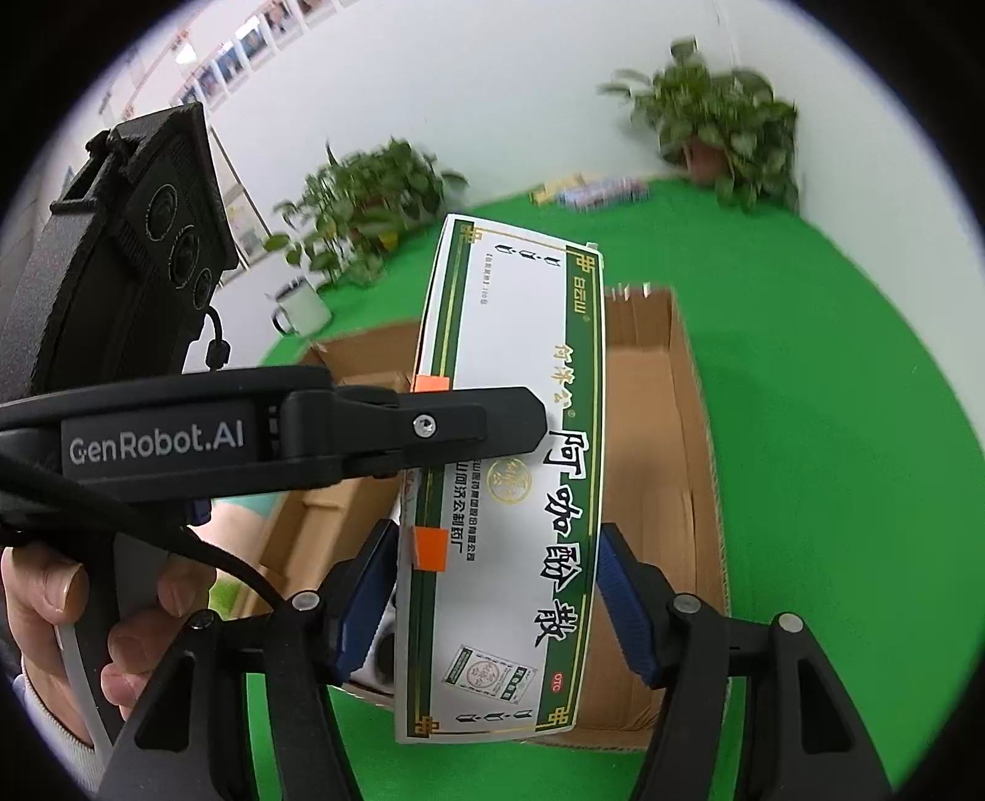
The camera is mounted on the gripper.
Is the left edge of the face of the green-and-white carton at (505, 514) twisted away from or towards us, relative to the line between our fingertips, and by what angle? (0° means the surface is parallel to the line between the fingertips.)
Towards by 15 degrees.

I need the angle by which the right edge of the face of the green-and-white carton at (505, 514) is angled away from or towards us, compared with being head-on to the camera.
Away by 17 degrees.

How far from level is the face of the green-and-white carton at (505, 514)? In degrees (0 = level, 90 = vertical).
43 degrees.

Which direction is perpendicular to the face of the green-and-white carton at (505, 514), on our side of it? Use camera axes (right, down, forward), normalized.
x=0.26, y=-0.28, z=-0.92

